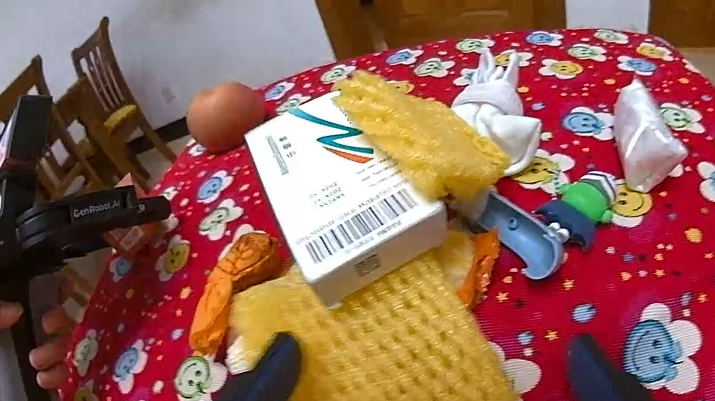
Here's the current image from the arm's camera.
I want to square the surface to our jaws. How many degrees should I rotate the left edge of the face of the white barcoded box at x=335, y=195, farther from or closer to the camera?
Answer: turn it farther from the camera by 4°
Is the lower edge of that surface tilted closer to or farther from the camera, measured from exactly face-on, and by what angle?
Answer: closer by 46°
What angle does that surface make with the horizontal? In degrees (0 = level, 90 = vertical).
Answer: 15°
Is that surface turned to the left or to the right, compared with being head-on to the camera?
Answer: left
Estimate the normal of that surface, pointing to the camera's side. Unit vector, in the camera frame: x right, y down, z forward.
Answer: [-0.10, -0.70, -0.71]
